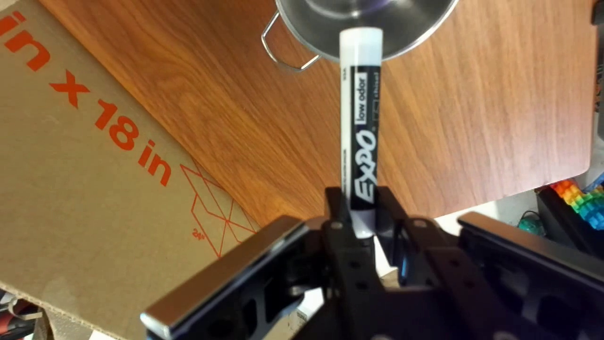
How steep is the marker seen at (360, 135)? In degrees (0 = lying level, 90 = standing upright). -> 30°.
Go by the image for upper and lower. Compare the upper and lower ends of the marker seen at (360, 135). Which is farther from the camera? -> Lower.
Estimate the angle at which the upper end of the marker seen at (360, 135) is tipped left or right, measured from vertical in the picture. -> 0°.
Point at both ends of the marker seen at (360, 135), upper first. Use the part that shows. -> (360, 27) and (359, 238)
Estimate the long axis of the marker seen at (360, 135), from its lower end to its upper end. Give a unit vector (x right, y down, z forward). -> x=-0.03, y=-0.97, z=-0.22
